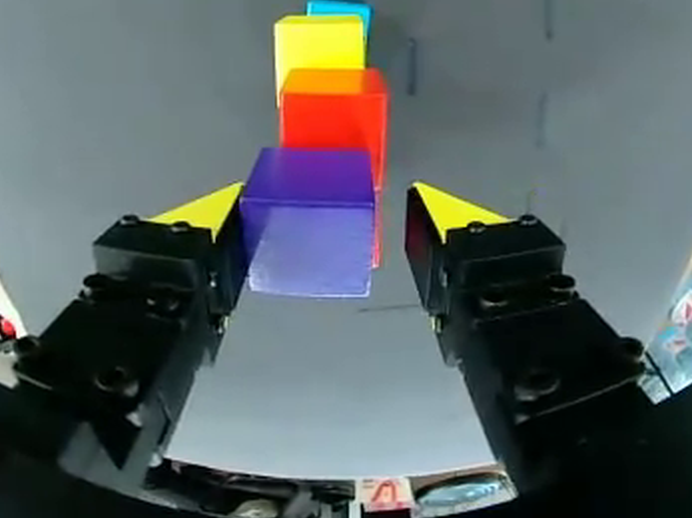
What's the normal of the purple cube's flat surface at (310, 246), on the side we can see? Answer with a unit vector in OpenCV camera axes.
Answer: (-0.04, 0.69, -0.73)
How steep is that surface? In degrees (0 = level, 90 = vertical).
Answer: 6 degrees.
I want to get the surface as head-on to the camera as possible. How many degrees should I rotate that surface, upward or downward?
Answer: Turn it 42 degrees upward.
